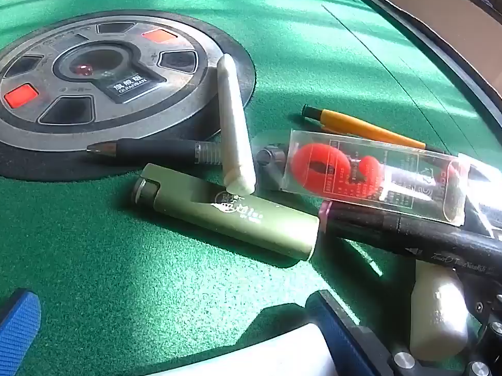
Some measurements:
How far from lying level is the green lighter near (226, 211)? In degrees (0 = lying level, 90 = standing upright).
0°

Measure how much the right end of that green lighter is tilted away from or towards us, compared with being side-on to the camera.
towards by 3°

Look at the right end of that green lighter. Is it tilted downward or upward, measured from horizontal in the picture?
down

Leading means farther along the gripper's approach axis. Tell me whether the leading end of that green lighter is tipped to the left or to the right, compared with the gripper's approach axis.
left

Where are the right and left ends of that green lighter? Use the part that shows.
(316, 242) and (136, 179)

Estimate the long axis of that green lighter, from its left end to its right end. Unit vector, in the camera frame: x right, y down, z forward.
x=0.95, y=0.32, z=-0.01

